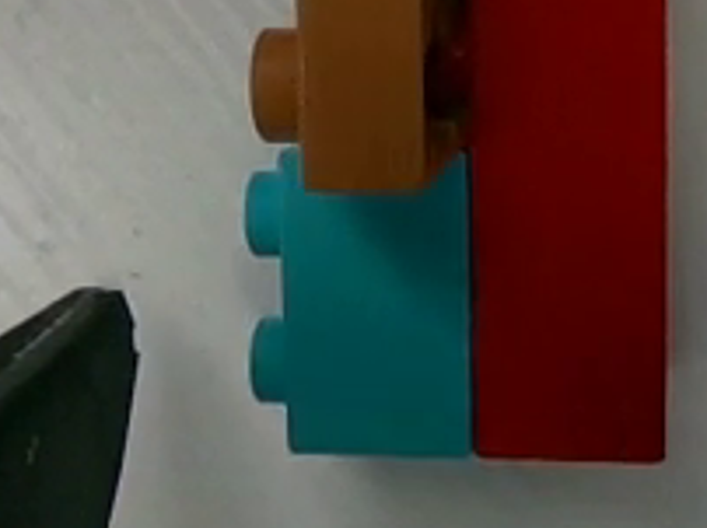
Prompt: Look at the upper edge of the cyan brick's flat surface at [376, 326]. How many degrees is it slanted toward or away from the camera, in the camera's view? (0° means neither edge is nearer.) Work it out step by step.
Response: Normal (right, down, forward): [-0.22, 0.24, -0.95]
Result: toward by 17°

